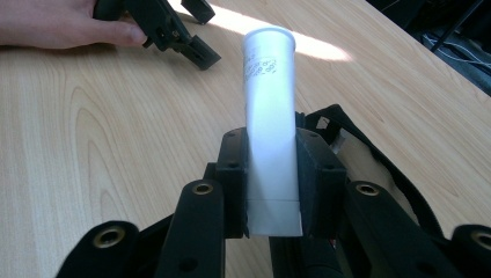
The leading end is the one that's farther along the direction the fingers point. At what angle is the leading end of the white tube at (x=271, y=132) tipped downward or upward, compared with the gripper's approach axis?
55° up
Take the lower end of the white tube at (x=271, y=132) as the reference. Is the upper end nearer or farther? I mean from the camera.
farther
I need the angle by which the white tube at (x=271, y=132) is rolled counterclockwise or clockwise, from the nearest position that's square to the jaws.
1° CCW
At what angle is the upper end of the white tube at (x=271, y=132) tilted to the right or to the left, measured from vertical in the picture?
2° left
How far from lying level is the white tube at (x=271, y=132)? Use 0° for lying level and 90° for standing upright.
16°
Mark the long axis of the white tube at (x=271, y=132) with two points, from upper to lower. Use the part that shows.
(x=267, y=27) and (x=275, y=235)
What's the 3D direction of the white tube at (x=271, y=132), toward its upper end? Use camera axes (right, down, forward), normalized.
(-0.01, -0.95, 0.30)
